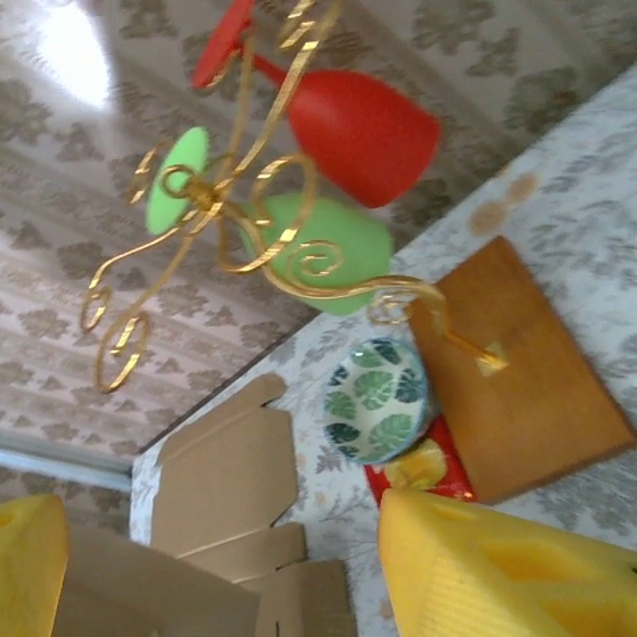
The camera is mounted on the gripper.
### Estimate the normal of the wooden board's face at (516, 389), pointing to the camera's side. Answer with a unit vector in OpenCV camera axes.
(-0.72, -0.33, -0.62)

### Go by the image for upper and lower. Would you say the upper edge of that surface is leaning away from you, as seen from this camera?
yes

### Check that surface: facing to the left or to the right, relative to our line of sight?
to the left

